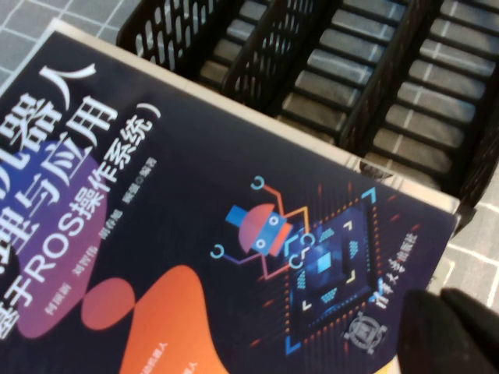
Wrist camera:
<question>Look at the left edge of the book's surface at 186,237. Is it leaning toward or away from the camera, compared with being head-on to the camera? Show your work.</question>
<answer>Normal (right, down, forward): x=-0.12, y=-0.37, z=-0.92
Result: away from the camera</answer>
